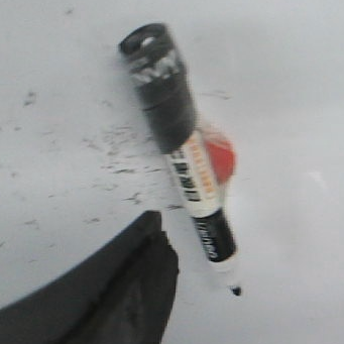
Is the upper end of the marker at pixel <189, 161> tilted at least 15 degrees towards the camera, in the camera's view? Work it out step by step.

Ends: upper <139, 27>; lower <237, 295>
Axis, lower to upper (right, down, forward): (-0.31, -0.78, -0.54)
Result: yes

